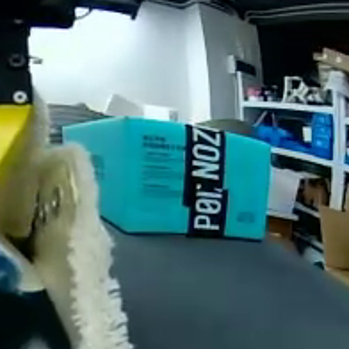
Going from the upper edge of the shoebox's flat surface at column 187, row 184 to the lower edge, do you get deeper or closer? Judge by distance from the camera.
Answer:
deeper
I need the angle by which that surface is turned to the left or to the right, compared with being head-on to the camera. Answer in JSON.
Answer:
{"direction": "right", "degrees": 29}
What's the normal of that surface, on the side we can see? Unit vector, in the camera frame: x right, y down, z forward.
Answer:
[0.46, 0.11, -0.88]
